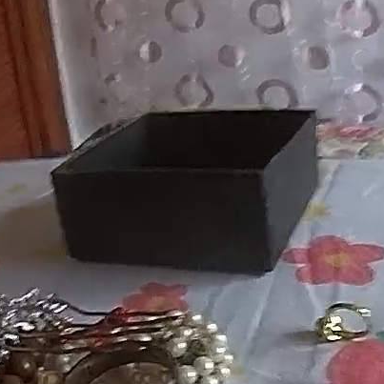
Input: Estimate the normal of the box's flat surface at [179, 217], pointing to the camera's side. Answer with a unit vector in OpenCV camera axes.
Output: (-0.37, 0.39, -0.84)
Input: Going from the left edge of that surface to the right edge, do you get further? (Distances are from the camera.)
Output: Nope
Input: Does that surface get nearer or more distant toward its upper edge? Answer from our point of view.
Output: Nearer
